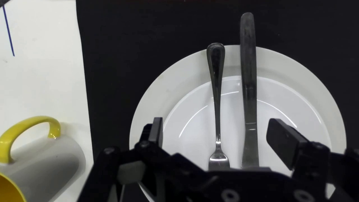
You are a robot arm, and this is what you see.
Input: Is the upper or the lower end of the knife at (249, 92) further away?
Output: lower
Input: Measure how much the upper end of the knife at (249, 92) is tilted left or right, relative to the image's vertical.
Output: left by 2°
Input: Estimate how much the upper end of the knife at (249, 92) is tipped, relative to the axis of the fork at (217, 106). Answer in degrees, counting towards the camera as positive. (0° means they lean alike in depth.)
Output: 0
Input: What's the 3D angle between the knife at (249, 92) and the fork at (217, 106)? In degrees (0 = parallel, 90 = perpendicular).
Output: 3°
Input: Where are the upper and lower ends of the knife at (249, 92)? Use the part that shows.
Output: (247, 12) and (252, 169)
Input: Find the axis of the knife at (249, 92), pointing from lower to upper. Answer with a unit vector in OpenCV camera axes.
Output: (-0.13, -0.95, -0.28)
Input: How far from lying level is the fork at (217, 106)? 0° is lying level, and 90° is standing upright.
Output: 6°
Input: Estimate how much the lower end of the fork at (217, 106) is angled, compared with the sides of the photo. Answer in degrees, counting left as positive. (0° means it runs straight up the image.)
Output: -1
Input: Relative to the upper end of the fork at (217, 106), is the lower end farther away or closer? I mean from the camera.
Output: farther away
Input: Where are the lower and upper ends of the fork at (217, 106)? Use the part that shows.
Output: (219, 170) and (215, 42)
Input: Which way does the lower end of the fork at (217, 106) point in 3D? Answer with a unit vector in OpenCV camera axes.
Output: (0.08, 0.95, 0.30)
